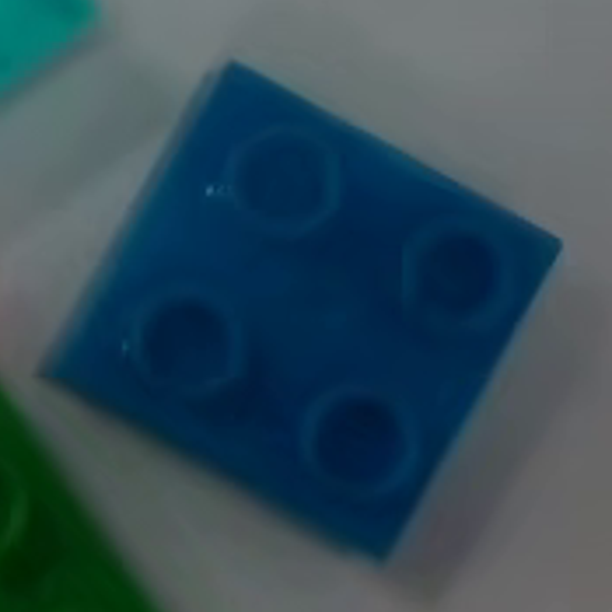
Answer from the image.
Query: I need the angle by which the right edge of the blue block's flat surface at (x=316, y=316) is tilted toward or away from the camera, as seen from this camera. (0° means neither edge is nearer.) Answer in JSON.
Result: {"direction": "away", "degrees": 15}
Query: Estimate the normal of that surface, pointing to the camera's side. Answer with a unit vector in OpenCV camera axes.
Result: x=0.26, y=-0.02, z=-0.96
